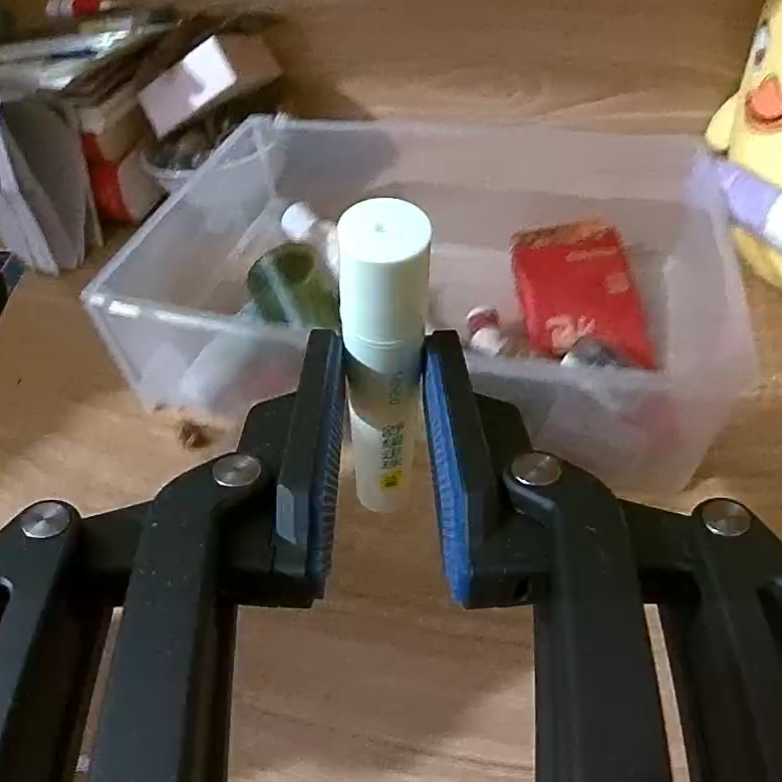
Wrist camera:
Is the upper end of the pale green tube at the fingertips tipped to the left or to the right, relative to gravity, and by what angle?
7 degrees right.

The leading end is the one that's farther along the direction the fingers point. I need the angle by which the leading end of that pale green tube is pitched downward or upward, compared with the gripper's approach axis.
71 degrees down.

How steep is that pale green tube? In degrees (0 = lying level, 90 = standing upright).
82 degrees.

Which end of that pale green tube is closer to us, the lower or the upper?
Upper.

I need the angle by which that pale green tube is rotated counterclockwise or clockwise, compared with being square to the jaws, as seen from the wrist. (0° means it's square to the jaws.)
0 degrees.

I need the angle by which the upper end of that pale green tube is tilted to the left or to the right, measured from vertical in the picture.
1 degree right.

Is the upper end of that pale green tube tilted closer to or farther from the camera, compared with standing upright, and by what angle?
3 degrees closer.

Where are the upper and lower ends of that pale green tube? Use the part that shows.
[387, 197] and [382, 511]

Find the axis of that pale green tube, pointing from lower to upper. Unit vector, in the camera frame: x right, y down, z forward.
(0.02, -0.61, -0.79)

